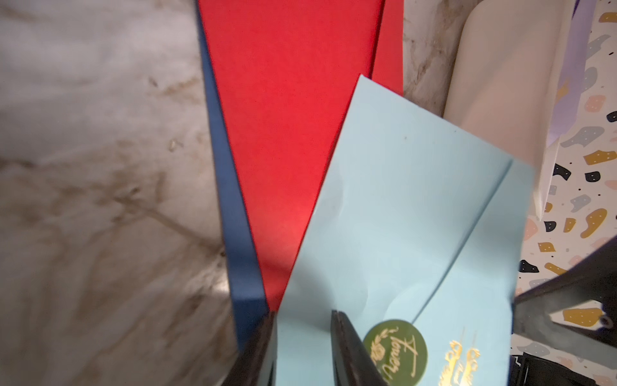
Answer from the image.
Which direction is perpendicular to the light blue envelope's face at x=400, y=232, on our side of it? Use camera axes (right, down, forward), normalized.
x=0.12, y=-0.09, z=-0.99
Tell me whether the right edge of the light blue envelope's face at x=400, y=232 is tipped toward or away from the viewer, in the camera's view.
away
